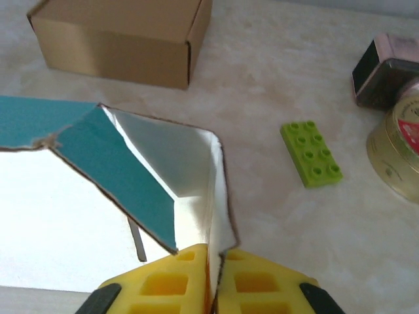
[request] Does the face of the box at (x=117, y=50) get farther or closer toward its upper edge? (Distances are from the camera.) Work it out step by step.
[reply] Normal (right, down, forward): (-0.14, 0.72, -0.68)
Result: Closer
